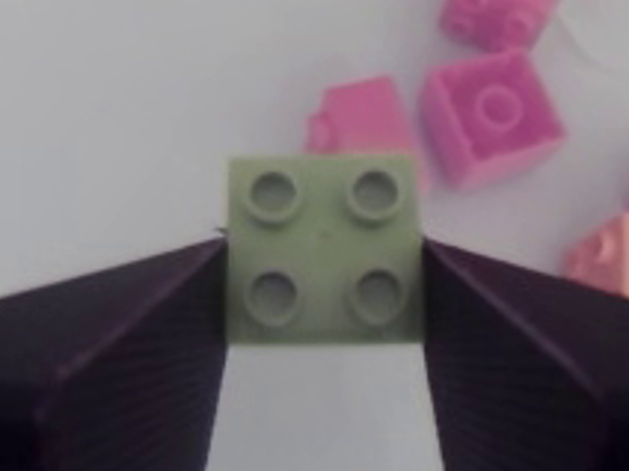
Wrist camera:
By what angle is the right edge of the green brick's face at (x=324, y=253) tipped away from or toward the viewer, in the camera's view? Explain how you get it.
Normal (right, down, forward): (-0.04, -0.06, -1.00)
Result: 2° toward
